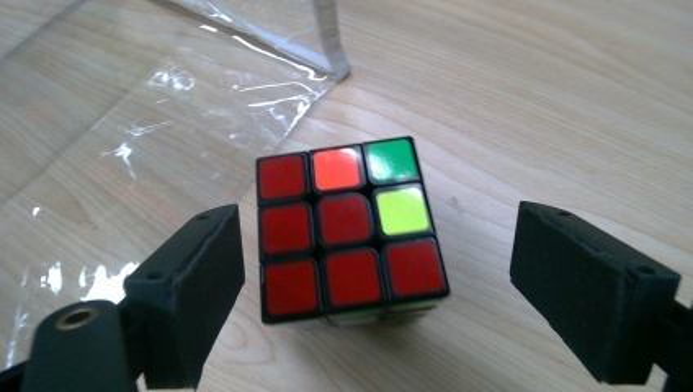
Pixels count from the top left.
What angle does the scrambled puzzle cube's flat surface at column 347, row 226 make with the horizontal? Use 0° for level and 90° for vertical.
1°

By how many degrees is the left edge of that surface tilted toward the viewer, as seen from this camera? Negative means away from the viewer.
-4

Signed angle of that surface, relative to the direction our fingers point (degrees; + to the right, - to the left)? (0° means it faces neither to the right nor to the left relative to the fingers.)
-5

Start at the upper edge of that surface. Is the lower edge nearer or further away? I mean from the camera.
nearer

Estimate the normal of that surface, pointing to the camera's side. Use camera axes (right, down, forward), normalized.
(-0.06, -0.40, -0.92)

